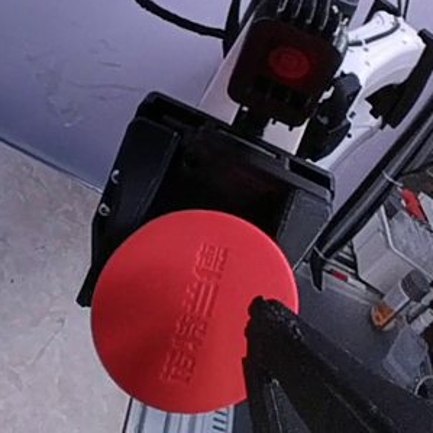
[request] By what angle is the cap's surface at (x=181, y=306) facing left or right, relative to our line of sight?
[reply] right by 4°
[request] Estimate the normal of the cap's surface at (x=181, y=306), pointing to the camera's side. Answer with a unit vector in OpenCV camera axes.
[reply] x=0.13, y=-0.13, z=-0.98
